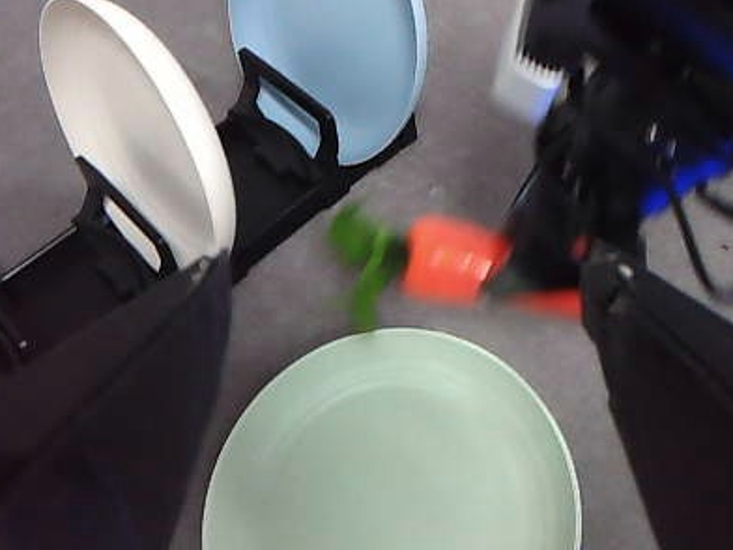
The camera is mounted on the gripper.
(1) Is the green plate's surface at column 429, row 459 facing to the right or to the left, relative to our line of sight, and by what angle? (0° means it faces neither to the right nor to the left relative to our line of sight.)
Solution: To the left by 4 degrees
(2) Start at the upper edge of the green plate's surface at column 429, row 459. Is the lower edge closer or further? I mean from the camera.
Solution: Closer
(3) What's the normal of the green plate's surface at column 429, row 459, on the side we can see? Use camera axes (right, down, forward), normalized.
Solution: (-0.13, -0.51, -0.85)
